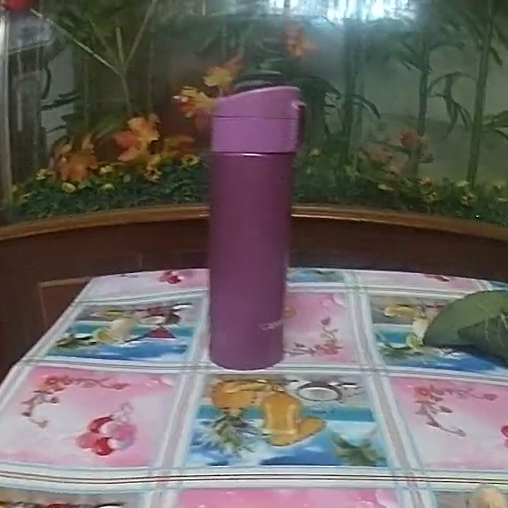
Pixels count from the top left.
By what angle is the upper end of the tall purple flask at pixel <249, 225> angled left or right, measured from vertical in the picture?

1° right

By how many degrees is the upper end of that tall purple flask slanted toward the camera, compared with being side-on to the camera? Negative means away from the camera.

13

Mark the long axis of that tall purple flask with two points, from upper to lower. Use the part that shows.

<255, 85> and <248, 369>

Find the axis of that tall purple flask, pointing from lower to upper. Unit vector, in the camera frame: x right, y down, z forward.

(0.01, -0.96, -0.26)

